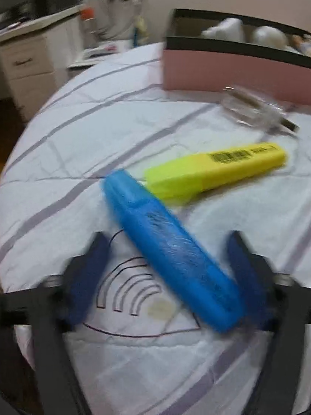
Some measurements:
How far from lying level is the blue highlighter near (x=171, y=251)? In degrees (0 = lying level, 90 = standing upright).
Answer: 3°
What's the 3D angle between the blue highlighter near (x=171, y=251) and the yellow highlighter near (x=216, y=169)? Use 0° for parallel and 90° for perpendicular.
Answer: 72°
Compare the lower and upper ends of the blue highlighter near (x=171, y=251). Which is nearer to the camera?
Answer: lower
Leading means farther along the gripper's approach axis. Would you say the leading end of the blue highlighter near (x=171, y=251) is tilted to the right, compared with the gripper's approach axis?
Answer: no
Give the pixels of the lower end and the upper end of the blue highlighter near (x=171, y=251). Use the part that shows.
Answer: (x=237, y=323) and (x=108, y=175)
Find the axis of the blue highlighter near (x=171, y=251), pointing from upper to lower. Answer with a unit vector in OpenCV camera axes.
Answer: x=0.60, y=0.68, z=-0.41
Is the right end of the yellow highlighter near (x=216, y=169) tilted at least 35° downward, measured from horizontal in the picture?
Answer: no
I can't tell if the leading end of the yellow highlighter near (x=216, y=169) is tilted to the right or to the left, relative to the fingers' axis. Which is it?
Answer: right
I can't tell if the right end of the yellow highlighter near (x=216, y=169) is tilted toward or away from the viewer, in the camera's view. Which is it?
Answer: away
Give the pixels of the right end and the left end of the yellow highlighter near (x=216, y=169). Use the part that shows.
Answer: (x=285, y=148) and (x=147, y=190)
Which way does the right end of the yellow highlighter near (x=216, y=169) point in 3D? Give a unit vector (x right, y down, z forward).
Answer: x=0.94, y=-0.29, z=0.16
